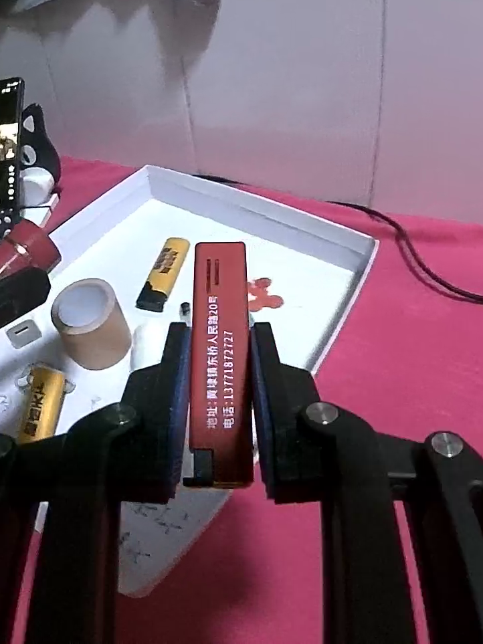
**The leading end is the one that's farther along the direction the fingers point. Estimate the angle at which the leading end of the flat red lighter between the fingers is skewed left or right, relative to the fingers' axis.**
right by 1 deg

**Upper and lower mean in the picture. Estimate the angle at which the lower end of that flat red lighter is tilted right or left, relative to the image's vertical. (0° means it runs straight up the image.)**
left by 1 deg

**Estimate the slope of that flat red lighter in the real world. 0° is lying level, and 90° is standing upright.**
10 deg

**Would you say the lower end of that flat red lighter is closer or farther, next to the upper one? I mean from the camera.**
closer

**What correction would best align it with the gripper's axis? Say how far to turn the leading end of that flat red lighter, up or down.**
turn it down by 35 deg

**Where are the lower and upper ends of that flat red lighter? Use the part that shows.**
column 217, row 489 and column 220, row 241

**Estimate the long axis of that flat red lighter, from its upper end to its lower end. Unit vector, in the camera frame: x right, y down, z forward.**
(0.02, 0.89, -0.45)

